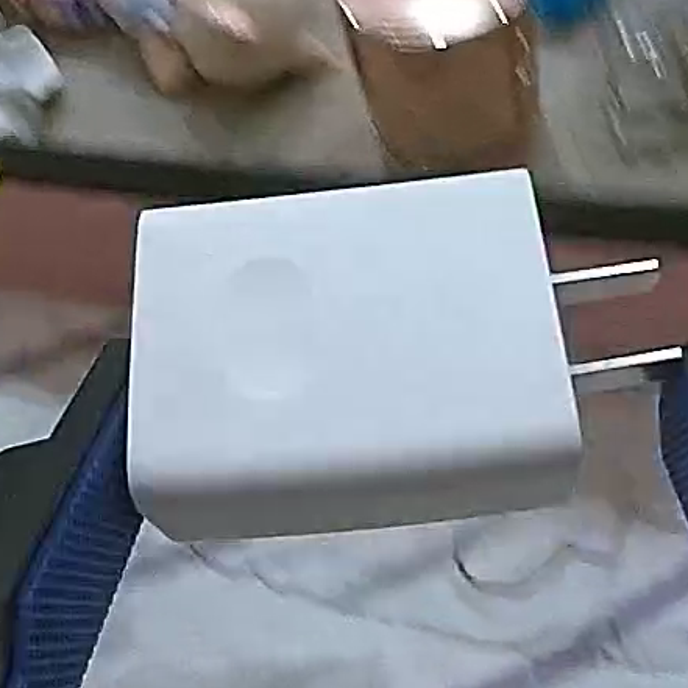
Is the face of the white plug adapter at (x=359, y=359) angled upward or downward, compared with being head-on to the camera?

upward

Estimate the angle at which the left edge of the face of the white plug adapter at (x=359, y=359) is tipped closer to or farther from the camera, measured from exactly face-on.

5 deg farther from the camera

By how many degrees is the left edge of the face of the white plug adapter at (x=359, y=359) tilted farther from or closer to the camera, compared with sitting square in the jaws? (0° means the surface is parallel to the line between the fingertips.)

3 deg farther from the camera

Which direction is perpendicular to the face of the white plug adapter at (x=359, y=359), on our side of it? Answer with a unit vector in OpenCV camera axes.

[-0.10, -0.44, -0.89]

